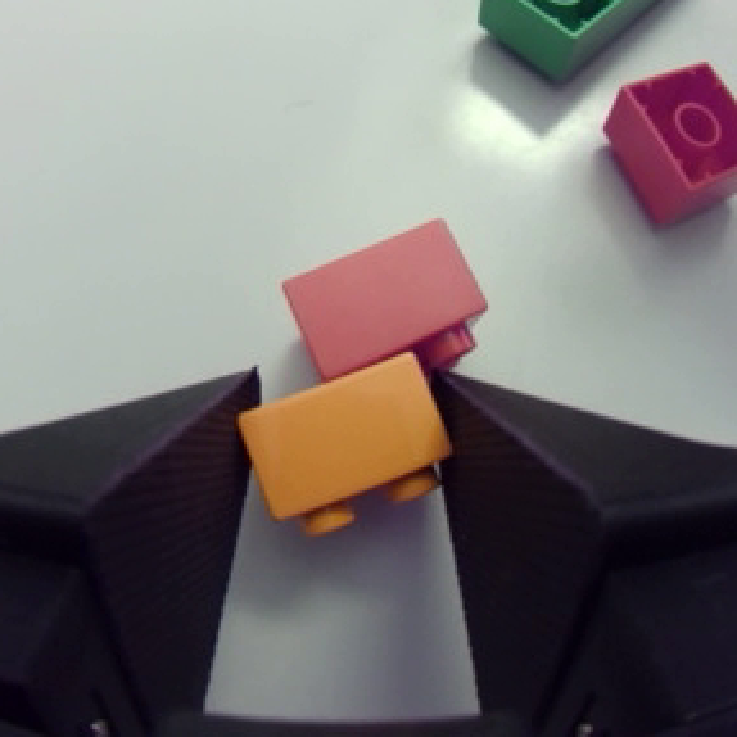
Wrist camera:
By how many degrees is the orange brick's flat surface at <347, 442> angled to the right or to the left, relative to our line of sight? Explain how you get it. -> Normal (right, down, forward): (0.08, -0.09, -0.99)
Result: Right by 3 degrees
